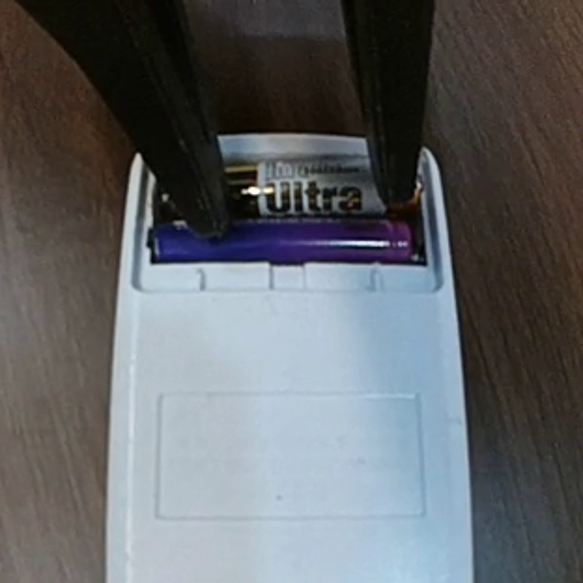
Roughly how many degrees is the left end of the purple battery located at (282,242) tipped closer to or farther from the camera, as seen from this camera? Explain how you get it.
Ends: left (151,252); right (413,238)
Axis, right to left (right, down, forward): x=-1.00, y=0.06, z=-0.05
Result: 2 deg closer
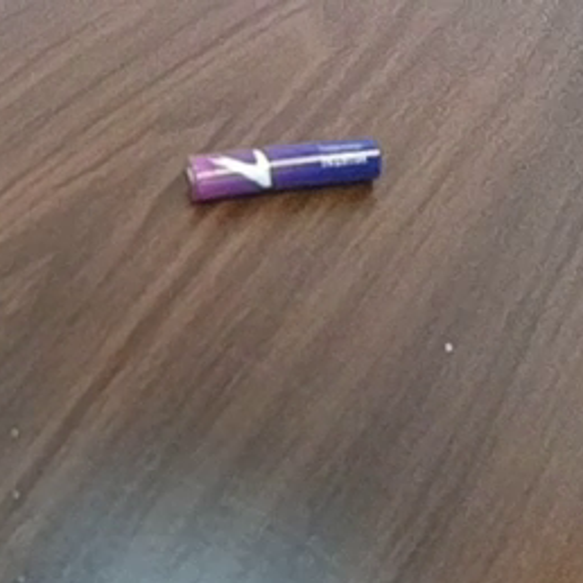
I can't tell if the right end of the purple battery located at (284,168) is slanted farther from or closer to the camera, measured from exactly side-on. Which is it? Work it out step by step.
Ends: right (381,158); left (187,180)
Axis, left to right (right, down, forward): x=0.96, y=-0.15, z=0.25
Result: Farther
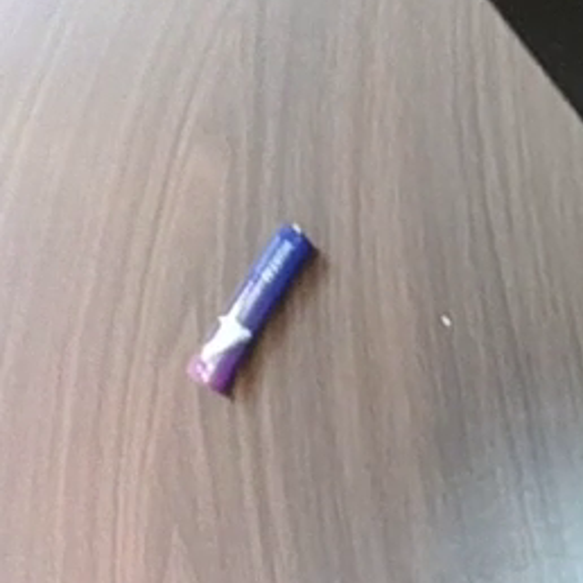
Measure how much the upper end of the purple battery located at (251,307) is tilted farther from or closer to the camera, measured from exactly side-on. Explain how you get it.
Ends: upper (303,231); lower (203,386)
Axis, lower to upper (right, down, forward): x=0.57, y=-0.82, z=0.08
Result: 2 deg farther
